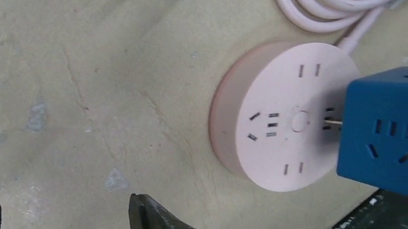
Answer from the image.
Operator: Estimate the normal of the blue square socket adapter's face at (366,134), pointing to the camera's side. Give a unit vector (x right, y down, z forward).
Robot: [-0.77, 0.12, -0.63]
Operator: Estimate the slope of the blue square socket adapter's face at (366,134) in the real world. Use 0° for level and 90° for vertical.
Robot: 83°
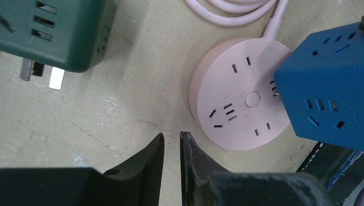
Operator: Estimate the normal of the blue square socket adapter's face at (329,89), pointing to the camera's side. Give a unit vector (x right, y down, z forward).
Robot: [-0.80, 0.53, -0.29]
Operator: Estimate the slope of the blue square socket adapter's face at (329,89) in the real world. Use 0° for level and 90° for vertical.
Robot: 74°
